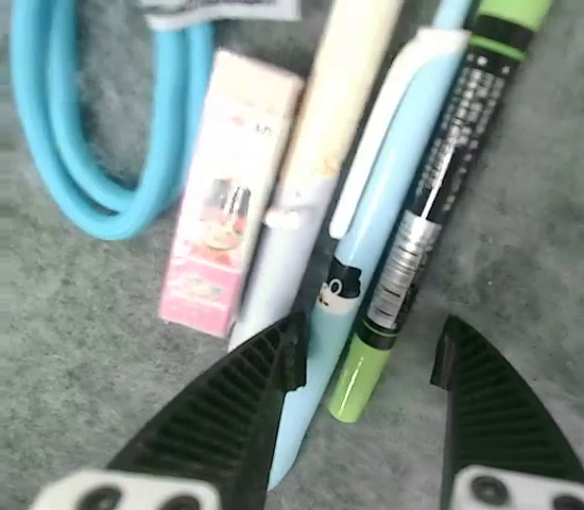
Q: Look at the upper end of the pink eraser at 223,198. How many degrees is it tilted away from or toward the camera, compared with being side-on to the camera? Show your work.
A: Ends: upper 260,61; lower 188,331
Axis, lower to upper (right, down, forward): x=0.29, y=-0.88, z=-0.36
Result: Toward the camera by 19°
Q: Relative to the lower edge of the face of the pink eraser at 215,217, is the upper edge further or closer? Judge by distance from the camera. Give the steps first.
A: Normal (right, down, forward): x=-0.08, y=0.36, z=-0.93
Result: Closer
